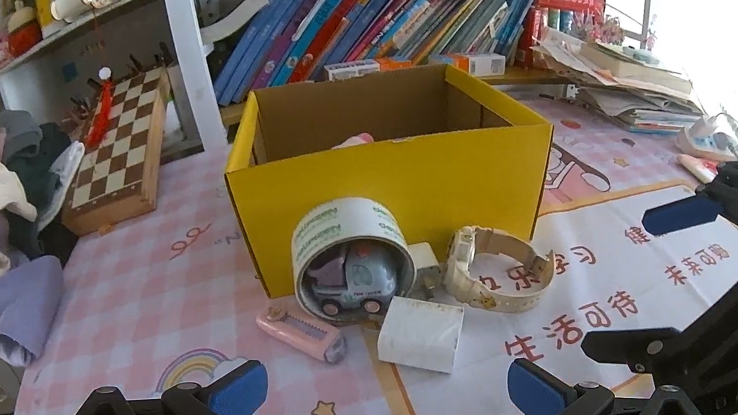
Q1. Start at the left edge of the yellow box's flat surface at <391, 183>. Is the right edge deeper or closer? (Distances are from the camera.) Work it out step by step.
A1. Normal (right, down, forward): x=0.20, y=0.54, z=-0.82
Result: deeper

